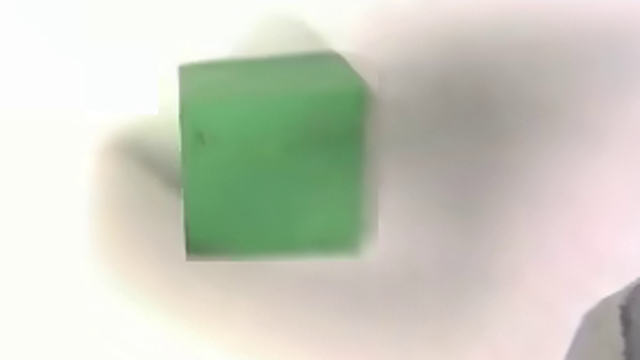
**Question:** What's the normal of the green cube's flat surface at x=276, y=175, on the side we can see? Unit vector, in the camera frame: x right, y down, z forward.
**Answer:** (0.22, 0.32, -0.92)

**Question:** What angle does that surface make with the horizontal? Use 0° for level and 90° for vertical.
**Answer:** 5 degrees

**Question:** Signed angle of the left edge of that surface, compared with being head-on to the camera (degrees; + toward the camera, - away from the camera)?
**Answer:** 11

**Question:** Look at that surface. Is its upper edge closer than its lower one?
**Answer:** Yes

